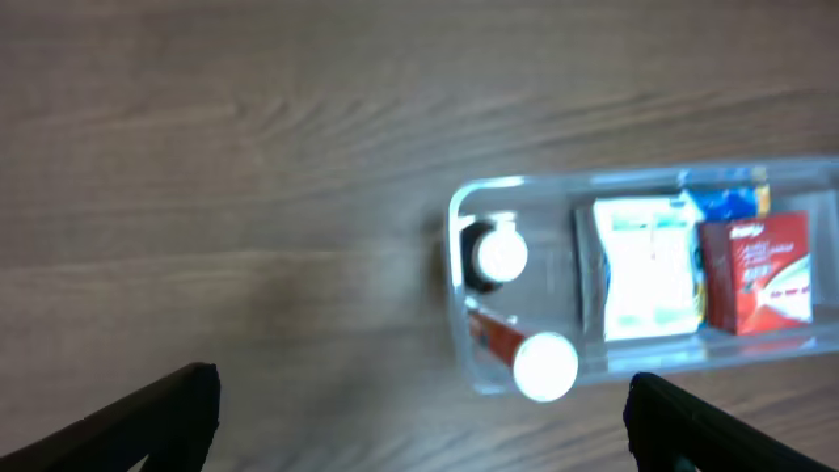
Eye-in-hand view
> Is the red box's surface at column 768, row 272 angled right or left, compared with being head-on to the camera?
right
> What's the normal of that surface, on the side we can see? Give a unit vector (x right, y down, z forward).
x=0.19, y=0.01, z=-0.98
